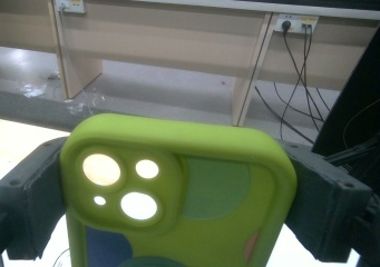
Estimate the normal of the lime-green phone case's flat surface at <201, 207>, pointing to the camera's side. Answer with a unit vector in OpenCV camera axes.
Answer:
[0.08, 0.32, -0.94]
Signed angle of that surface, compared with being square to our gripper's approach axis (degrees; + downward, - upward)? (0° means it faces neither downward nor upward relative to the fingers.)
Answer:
1
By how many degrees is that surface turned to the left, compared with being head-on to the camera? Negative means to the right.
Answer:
-7
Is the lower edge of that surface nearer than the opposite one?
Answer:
no
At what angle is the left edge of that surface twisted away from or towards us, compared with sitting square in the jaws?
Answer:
away from us by 6 deg
